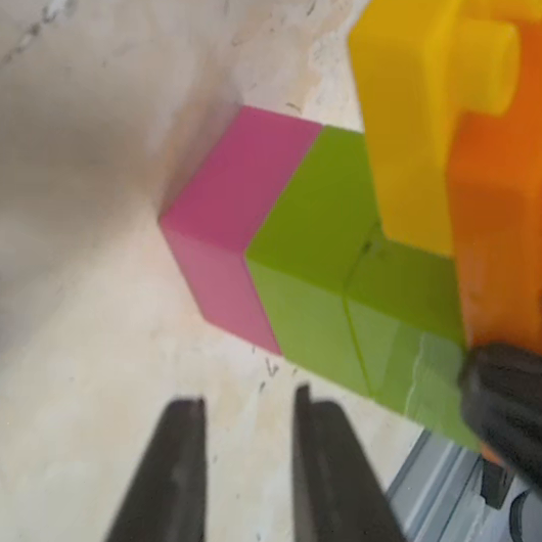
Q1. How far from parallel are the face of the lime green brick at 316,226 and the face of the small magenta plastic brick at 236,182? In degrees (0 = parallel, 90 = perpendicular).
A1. 0 deg

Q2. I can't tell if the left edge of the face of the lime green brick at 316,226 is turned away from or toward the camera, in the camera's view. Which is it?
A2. away from the camera

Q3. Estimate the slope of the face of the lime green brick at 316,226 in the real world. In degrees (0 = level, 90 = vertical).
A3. 89 deg

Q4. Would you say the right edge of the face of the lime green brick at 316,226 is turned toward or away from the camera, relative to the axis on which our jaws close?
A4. toward the camera

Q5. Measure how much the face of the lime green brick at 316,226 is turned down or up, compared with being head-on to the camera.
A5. up by 35 deg

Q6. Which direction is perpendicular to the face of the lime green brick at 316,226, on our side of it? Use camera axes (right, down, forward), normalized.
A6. x=-0.25, y=-0.51, z=-0.82

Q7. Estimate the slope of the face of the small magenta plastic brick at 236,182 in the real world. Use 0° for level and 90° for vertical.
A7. 89 deg

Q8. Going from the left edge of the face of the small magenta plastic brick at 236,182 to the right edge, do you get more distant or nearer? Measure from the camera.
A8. nearer

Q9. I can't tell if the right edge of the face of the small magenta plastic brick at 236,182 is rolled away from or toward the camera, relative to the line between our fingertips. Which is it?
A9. toward the camera

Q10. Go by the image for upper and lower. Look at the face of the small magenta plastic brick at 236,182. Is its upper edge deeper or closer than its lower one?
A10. deeper

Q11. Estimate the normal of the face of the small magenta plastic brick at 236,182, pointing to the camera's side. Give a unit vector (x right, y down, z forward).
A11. x=-0.24, y=-0.51, z=-0.82

